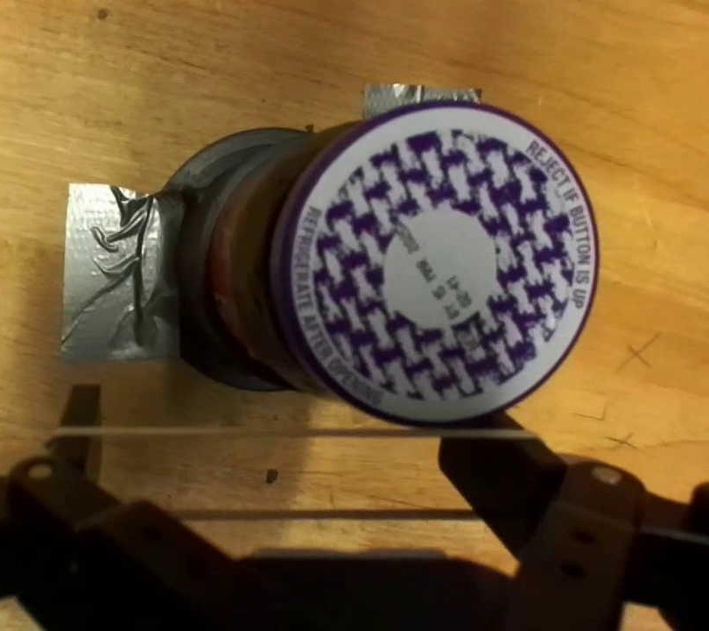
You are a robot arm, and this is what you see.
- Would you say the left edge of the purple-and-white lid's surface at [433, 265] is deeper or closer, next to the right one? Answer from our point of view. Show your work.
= Normal (right, down, forward): (0.38, 0.10, -0.92)
Result: closer
